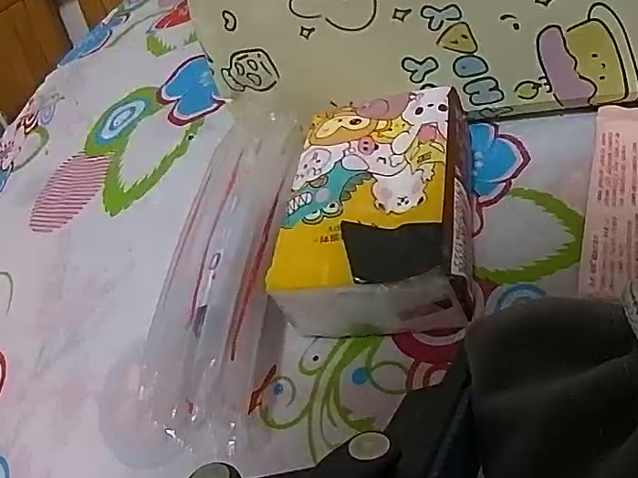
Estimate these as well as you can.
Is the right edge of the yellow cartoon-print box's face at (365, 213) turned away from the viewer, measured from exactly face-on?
nope
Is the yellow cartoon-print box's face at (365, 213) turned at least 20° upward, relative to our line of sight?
yep
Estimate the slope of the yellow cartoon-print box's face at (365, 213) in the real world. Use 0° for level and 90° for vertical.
5°
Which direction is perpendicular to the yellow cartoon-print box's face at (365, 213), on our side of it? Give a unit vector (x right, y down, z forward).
(-0.28, -0.64, -0.72)
